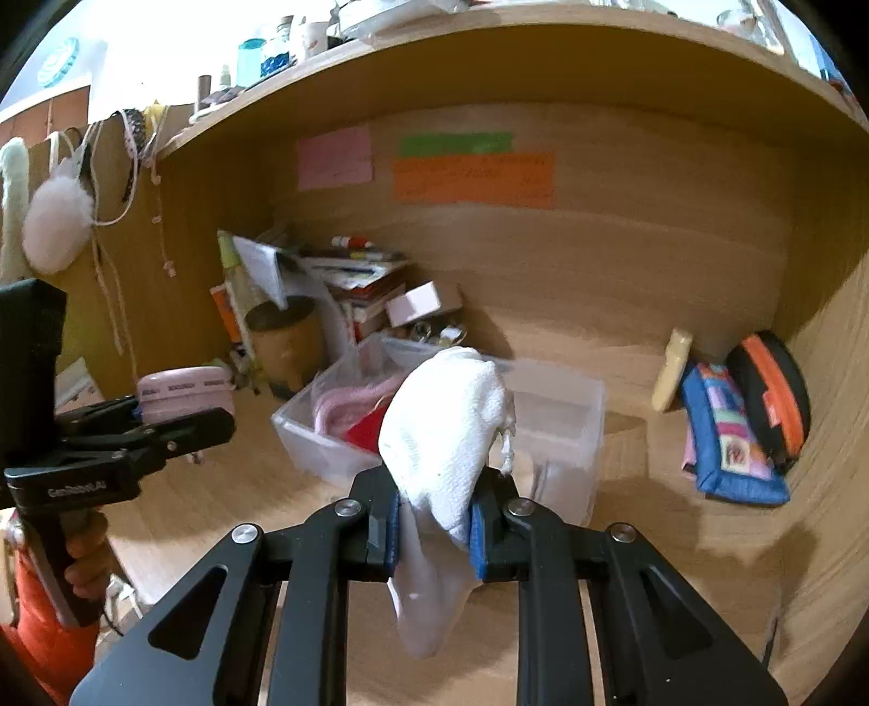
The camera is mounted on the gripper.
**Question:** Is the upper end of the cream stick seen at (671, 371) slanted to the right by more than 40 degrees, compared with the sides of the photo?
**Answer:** no

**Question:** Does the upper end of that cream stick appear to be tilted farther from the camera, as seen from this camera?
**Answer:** no

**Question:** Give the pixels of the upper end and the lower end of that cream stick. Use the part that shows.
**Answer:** (683, 330) and (657, 411)

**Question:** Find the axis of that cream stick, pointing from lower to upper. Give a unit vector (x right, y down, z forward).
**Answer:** x=-0.07, y=-0.86, z=-0.50

